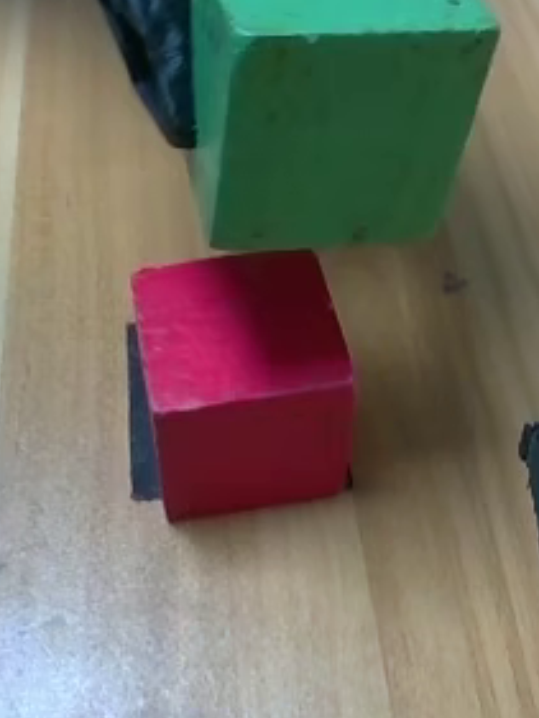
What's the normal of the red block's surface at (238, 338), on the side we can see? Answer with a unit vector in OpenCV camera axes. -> (0.05, -0.64, -0.77)
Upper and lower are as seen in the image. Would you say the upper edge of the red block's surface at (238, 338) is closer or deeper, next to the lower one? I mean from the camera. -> deeper
